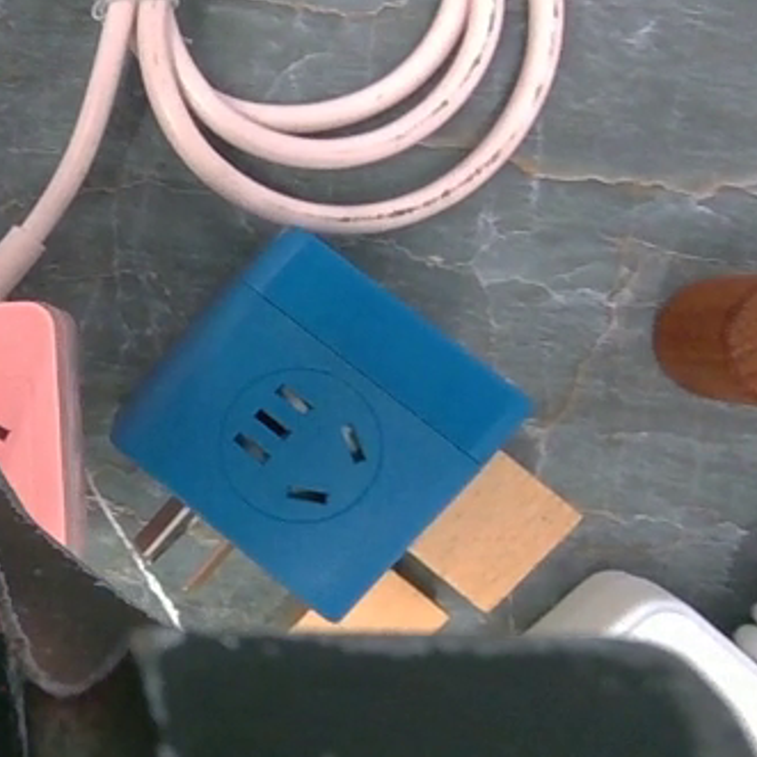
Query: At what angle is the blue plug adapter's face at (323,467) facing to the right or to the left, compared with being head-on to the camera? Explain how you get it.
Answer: Normal (right, down, forward): x=0.23, y=0.06, z=-0.97
Result: To the right by 11°
